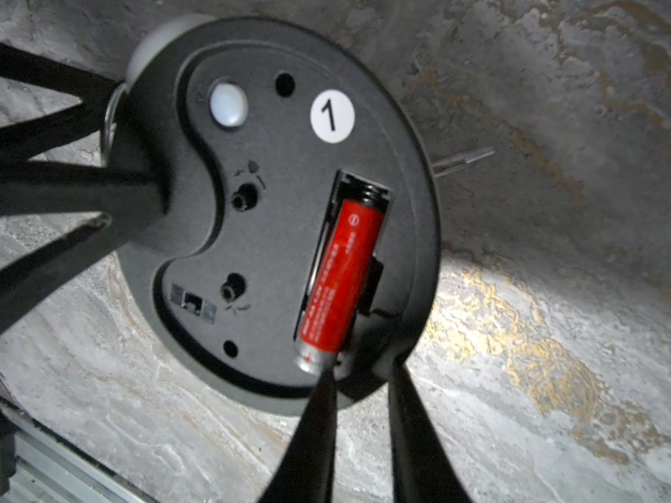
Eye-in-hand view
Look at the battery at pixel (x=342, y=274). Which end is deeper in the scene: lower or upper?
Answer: lower
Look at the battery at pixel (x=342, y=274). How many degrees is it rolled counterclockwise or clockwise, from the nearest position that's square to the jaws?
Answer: CW by 19 deg
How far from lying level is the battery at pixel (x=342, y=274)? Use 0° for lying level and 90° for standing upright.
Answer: 8 deg
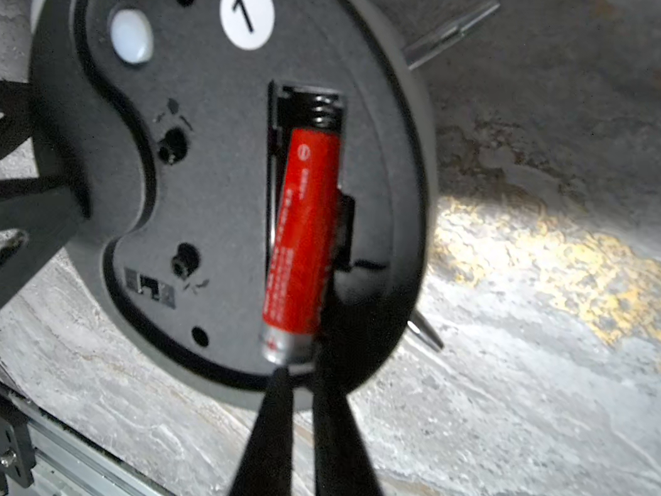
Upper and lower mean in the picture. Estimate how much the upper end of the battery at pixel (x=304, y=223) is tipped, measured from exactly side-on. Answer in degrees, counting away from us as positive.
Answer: -14
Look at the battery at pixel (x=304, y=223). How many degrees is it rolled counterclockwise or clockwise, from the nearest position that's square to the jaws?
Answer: CW by 7 deg
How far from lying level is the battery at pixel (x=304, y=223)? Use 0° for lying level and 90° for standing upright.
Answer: 16 deg
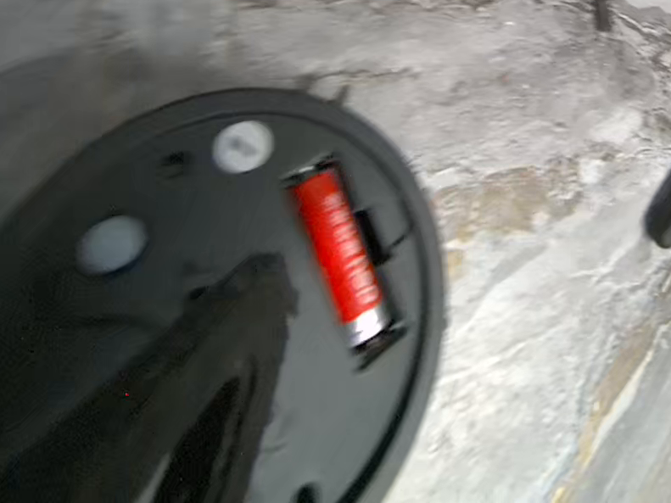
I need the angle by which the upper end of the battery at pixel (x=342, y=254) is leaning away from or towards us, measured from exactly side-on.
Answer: towards by 7 deg
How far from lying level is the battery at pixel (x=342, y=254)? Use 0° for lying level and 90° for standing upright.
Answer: 1 deg
